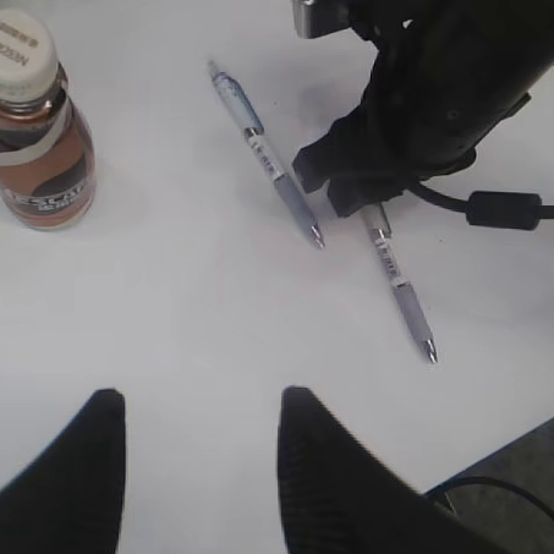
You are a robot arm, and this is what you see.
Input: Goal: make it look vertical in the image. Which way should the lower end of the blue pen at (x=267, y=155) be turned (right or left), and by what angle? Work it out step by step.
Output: Ends: lower (x=321, y=247); upper (x=211, y=60)
Result: Turn it 30 degrees left
